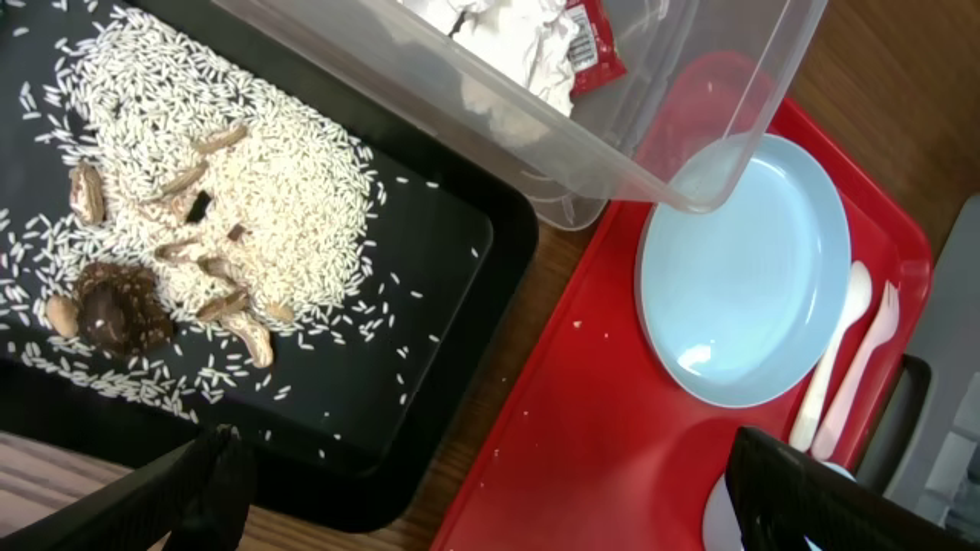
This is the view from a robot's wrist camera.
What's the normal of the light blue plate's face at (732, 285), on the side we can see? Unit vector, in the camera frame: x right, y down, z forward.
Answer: [0.33, 0.08, -0.94]
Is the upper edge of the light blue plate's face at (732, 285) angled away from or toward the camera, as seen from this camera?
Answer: Toward
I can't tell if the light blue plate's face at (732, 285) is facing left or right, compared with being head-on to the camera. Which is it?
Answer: Right
